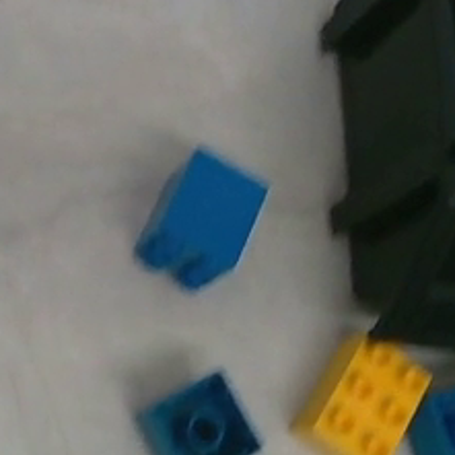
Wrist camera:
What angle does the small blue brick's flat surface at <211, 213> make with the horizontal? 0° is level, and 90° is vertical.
2 deg
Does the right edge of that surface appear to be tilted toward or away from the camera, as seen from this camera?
away from the camera
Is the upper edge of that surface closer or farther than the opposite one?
farther
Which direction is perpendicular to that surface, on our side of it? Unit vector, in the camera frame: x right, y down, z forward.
(0.38, -0.33, -0.86)
